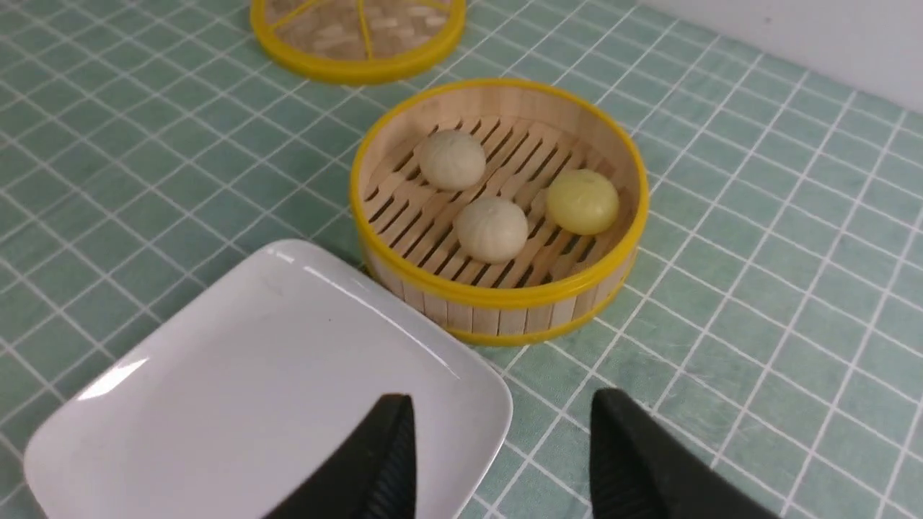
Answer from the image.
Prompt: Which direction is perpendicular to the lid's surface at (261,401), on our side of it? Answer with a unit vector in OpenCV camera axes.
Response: x=-0.01, y=-0.59, z=-0.81

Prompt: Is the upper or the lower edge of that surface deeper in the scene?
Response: the upper edge

